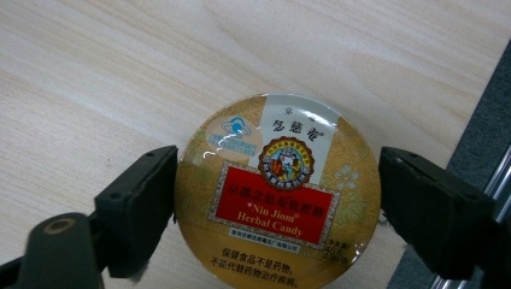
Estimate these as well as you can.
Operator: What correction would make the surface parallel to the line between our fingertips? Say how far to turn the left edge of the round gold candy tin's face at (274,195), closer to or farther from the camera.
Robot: 0 degrees
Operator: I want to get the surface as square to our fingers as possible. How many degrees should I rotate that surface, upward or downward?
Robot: turn it 14 degrees downward
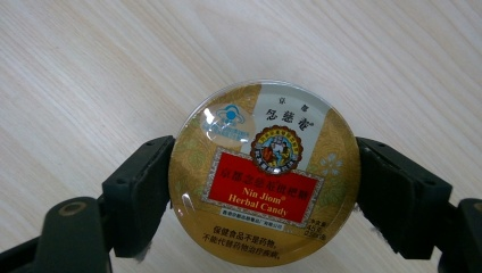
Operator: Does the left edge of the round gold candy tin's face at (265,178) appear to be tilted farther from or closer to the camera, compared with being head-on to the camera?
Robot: closer to the camera
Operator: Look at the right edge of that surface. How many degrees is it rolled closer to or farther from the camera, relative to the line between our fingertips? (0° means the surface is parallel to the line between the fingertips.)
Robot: 4 degrees farther from the camera
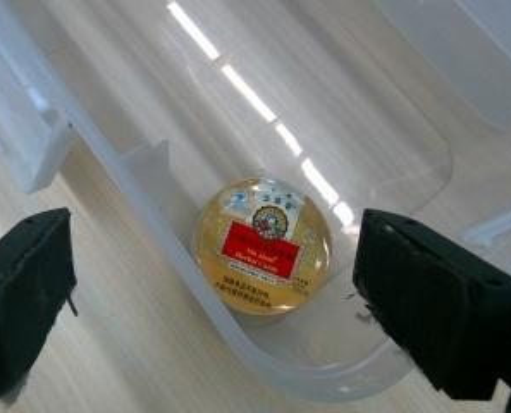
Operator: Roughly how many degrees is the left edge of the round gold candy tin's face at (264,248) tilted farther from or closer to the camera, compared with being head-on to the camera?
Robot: 12 degrees closer to the camera
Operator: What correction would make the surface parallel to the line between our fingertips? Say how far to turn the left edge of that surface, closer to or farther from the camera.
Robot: 0 degrees
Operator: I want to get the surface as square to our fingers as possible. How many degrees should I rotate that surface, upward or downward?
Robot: turn it 28 degrees downward
